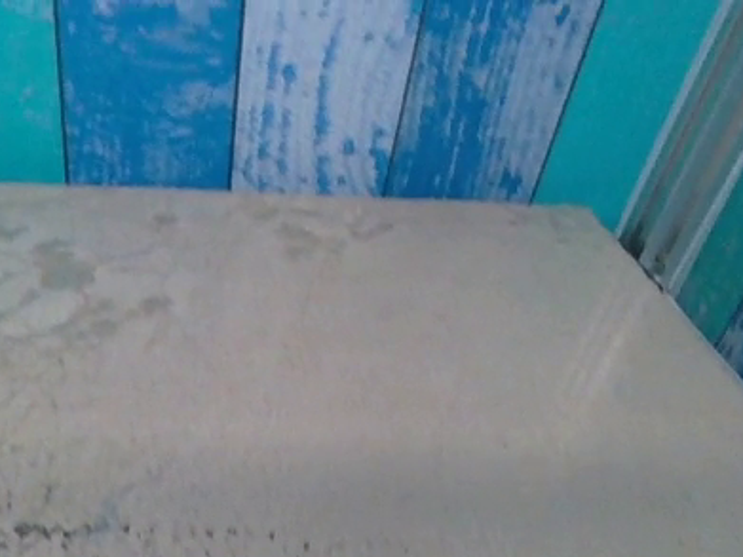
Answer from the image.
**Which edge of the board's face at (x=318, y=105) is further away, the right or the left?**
the right edge

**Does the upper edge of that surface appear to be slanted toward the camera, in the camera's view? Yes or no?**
yes

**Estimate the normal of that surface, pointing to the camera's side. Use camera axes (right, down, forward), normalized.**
x=0.21, y=0.49, z=-0.85

